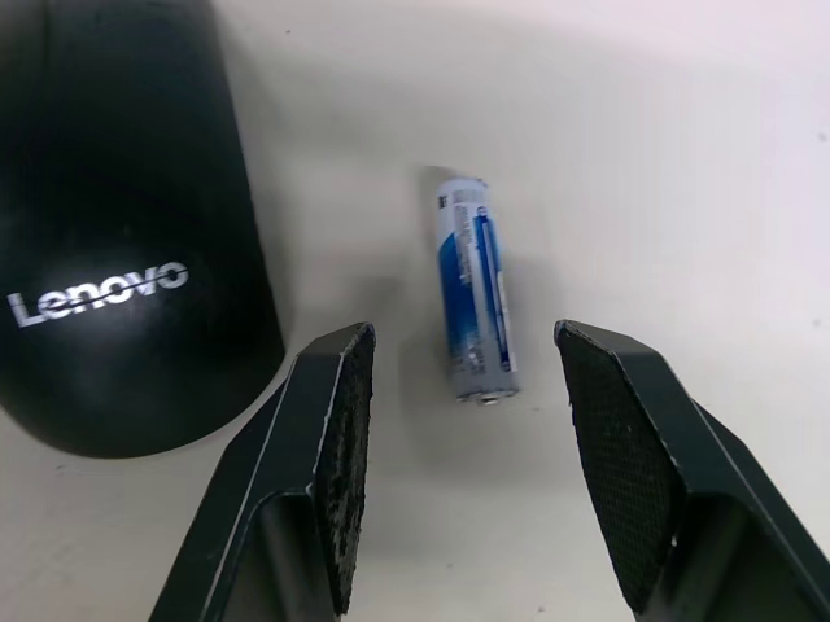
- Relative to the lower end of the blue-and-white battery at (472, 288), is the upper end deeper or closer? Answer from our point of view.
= deeper
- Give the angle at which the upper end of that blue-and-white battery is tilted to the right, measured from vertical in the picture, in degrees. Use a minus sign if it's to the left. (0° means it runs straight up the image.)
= -8
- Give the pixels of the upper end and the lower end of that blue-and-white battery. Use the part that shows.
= (457, 173) and (487, 401)
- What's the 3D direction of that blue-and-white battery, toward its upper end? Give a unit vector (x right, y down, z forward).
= [-0.09, -0.95, 0.31]
